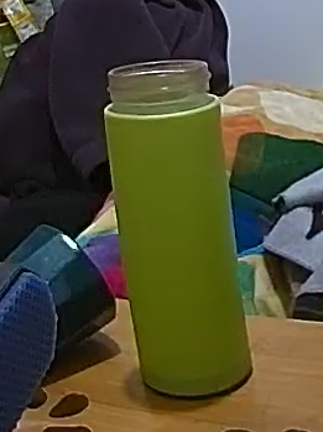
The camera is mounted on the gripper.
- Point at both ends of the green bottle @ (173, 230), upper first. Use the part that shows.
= (155, 62) and (198, 397)
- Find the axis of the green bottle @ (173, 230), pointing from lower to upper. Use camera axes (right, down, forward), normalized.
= x=-0.11, y=-0.94, z=-0.31
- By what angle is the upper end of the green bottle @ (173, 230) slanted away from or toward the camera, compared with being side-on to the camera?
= 20 degrees toward.
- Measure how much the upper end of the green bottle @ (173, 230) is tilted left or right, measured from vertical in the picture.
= 7 degrees left.
